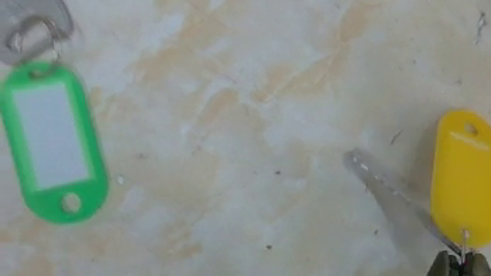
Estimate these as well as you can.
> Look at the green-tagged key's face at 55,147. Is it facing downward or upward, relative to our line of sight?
upward
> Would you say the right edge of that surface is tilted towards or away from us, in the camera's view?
towards us
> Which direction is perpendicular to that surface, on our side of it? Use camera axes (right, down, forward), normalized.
[-0.19, -0.16, -0.97]
